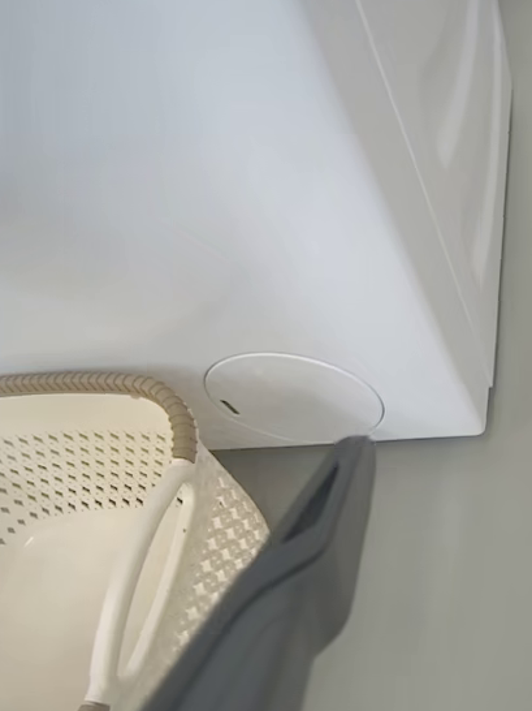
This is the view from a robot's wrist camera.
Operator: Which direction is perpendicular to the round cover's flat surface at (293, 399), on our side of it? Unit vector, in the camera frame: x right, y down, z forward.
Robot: [-0.22, 0.82, -0.52]
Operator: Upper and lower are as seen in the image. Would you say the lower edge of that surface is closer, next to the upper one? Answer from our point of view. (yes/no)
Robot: no
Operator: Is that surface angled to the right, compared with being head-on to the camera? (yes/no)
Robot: no
